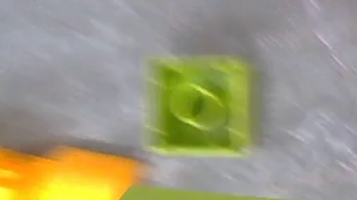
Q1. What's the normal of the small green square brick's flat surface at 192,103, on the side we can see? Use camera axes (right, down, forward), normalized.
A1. [-0.31, 0.06, -0.95]

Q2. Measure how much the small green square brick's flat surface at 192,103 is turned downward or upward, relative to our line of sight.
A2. down by 4°

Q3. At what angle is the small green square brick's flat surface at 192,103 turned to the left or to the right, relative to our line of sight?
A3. left by 17°

